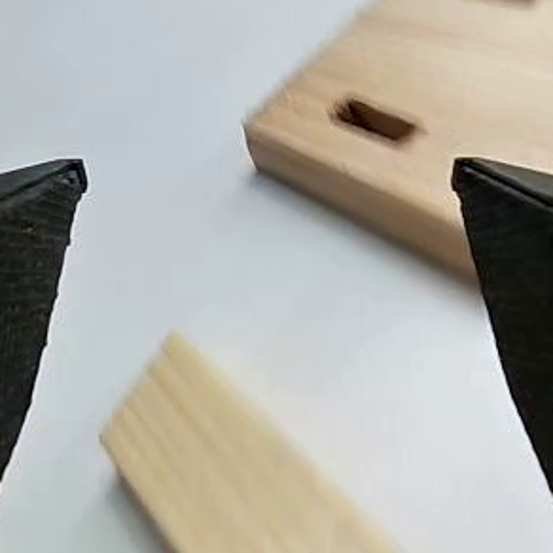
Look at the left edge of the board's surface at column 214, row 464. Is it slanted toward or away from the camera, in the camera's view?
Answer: away from the camera
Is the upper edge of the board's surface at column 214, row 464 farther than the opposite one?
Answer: yes
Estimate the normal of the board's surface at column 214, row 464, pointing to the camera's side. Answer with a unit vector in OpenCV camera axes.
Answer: (-0.30, -0.49, -0.82)
